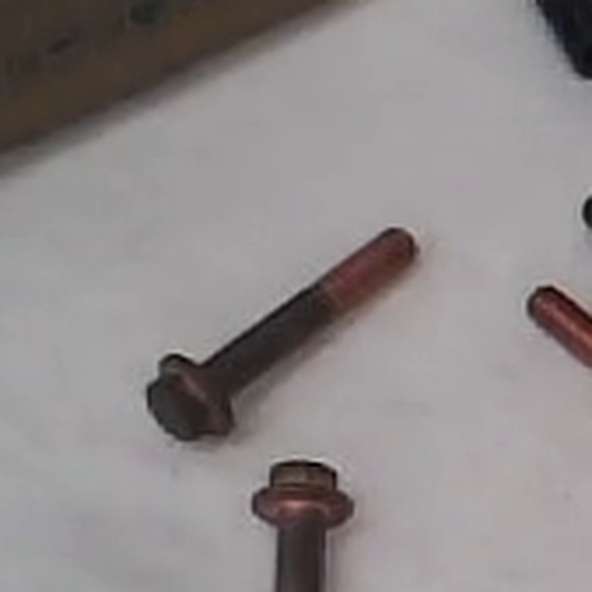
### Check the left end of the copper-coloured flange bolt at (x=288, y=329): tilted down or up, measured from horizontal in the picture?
Down

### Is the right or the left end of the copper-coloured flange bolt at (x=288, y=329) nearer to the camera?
The left end

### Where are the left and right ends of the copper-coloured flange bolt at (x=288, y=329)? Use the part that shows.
(x=156, y=421) and (x=415, y=240)

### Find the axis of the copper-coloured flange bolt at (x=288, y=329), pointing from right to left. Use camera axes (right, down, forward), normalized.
[-0.70, 0.51, -0.50]

